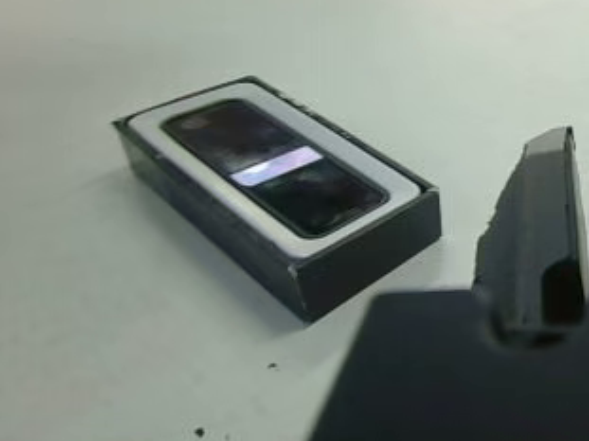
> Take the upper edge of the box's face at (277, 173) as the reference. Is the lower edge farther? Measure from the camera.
No
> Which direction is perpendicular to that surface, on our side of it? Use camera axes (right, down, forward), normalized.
(-0.18, -0.76, -0.63)
